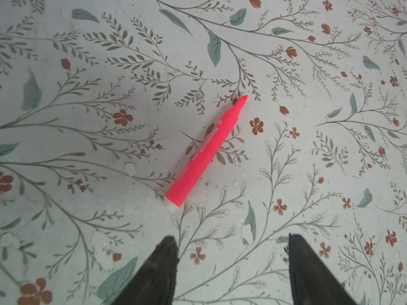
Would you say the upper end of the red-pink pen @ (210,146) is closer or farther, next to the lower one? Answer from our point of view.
Farther
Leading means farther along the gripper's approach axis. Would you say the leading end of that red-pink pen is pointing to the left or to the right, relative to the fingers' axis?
Right
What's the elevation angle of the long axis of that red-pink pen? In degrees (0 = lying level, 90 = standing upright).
2°
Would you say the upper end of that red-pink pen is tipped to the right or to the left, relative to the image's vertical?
Right
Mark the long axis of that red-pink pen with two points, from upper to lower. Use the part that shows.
(245,95) and (171,203)
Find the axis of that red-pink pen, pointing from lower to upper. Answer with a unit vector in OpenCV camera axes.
(0.57, -0.78, 0.25)
